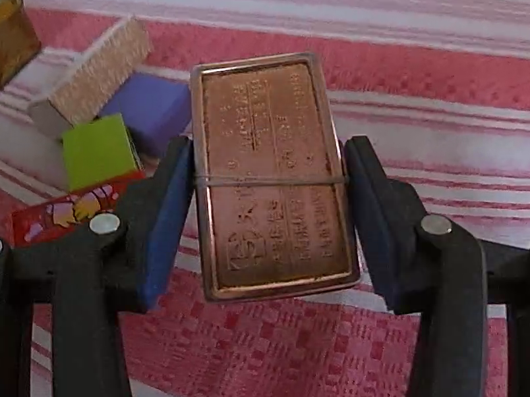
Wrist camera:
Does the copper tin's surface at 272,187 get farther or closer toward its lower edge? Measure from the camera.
Closer.

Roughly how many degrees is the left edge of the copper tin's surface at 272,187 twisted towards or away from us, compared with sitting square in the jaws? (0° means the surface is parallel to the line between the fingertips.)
3 deg away.

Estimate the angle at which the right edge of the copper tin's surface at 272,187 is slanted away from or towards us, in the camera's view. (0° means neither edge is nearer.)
2 deg towards.

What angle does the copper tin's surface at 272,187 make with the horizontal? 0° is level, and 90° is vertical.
18 deg.

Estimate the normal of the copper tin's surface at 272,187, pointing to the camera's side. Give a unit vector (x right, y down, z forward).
(-0.05, -0.25, -0.97)

